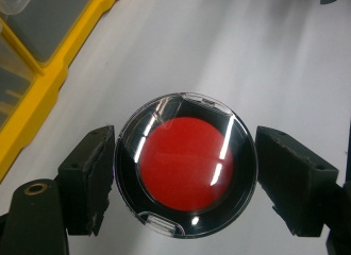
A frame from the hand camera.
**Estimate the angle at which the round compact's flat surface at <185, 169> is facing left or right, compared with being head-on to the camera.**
5° right

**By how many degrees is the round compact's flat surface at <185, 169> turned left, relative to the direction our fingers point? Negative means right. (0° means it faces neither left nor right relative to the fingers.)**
0

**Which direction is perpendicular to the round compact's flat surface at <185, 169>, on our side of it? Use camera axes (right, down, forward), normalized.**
x=0.05, y=-0.24, z=-0.97

